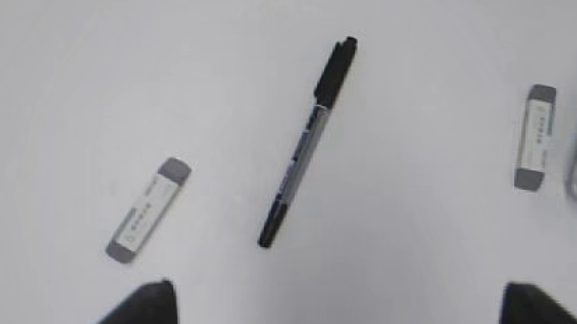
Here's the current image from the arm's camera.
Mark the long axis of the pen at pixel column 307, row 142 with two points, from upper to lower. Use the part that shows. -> column 350, row 36 and column 264, row 247
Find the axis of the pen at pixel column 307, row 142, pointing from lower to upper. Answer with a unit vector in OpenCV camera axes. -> x=0.38, y=-0.92, z=0.14
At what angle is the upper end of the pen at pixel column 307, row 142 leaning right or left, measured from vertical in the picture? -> Right by 22 degrees
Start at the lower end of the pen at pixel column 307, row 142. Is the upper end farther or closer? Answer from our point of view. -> Farther
